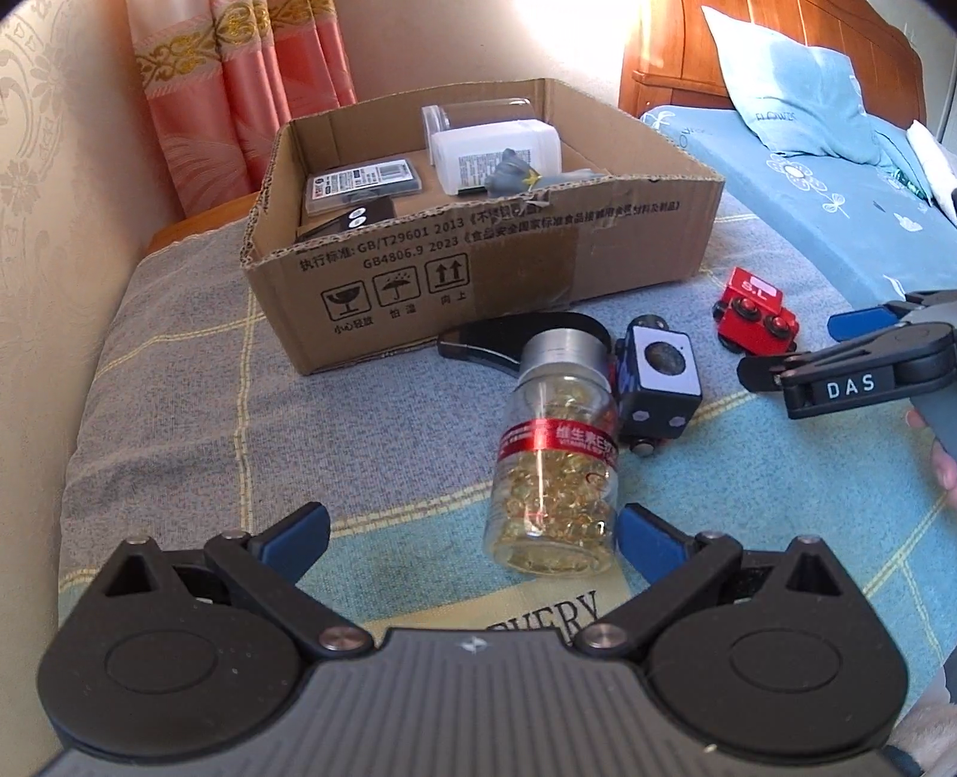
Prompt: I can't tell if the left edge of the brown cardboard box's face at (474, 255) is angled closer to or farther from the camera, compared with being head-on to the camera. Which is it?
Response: closer

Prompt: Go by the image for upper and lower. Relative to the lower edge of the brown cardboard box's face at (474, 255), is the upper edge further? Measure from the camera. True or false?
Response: false

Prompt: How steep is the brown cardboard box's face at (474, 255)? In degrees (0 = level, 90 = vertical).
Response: 89 degrees

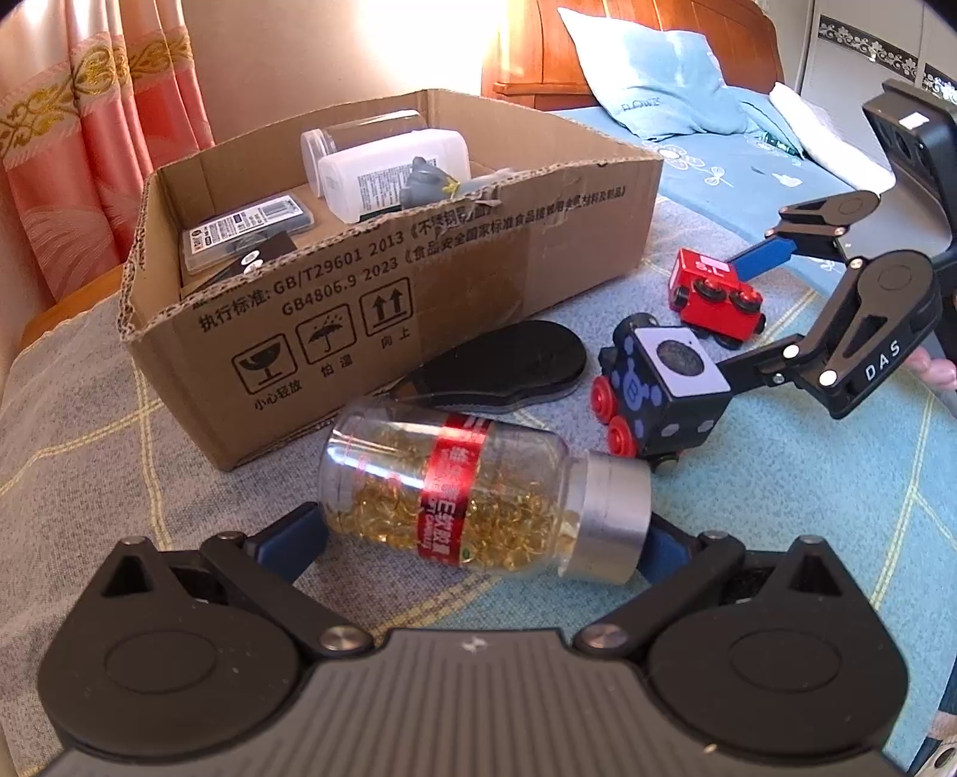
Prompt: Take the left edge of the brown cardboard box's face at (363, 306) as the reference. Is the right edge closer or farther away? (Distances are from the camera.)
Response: farther away

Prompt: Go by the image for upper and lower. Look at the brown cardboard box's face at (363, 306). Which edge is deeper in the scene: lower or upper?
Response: lower

